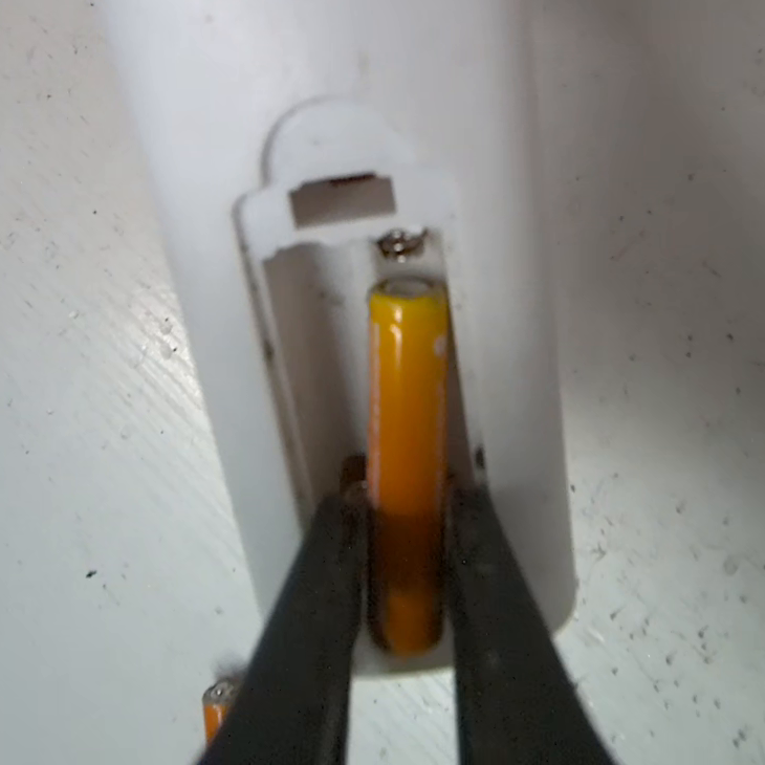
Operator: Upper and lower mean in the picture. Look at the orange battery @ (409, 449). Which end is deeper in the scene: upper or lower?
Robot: lower
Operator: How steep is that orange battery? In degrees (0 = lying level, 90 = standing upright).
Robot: 11 degrees
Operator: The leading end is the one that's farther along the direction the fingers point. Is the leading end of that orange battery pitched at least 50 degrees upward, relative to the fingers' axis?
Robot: yep
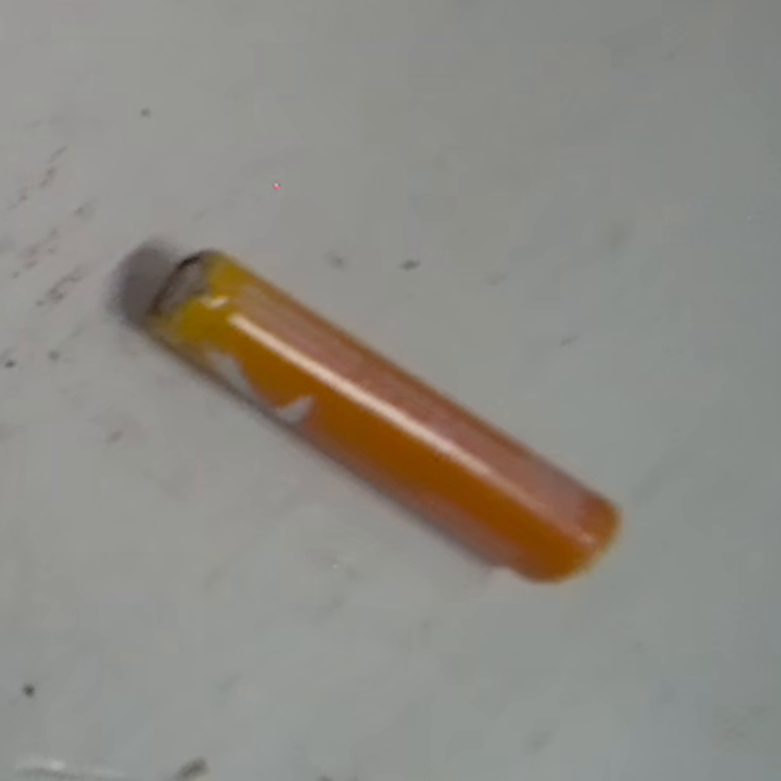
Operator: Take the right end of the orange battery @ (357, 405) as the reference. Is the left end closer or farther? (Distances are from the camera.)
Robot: closer
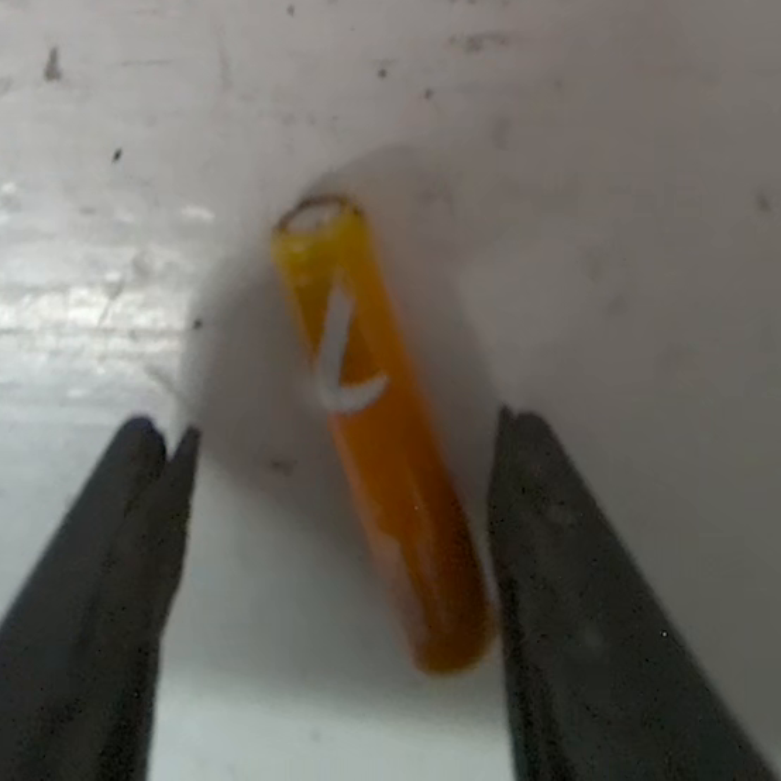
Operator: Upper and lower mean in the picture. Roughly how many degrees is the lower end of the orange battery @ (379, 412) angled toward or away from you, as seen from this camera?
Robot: away by 26 degrees
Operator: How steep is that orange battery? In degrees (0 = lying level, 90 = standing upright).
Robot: 2 degrees
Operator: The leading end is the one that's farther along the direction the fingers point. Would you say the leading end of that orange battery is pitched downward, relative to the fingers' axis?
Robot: nope
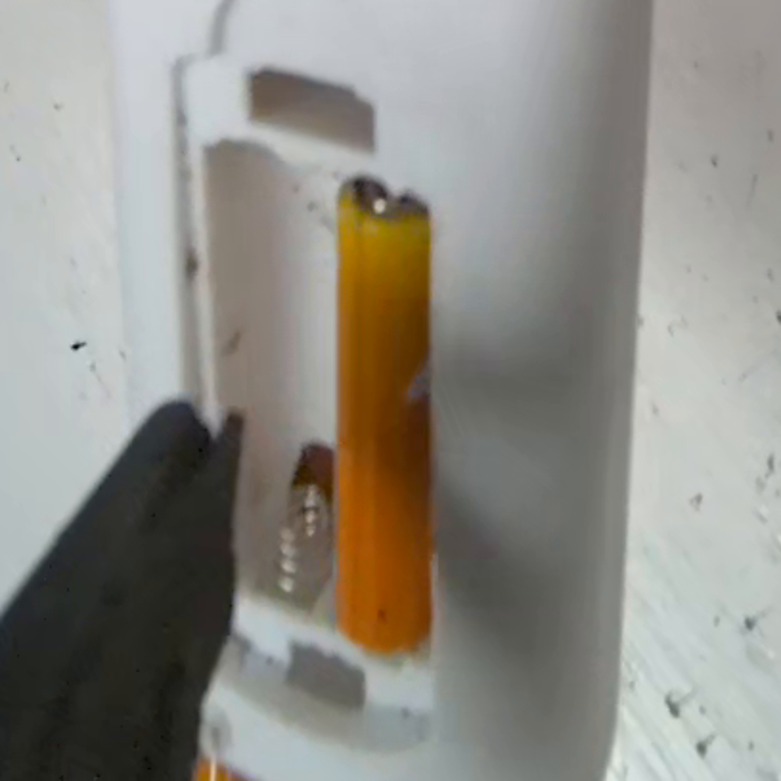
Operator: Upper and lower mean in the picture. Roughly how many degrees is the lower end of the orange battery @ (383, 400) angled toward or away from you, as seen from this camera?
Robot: away by 38 degrees
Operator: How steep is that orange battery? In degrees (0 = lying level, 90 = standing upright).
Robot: 26 degrees
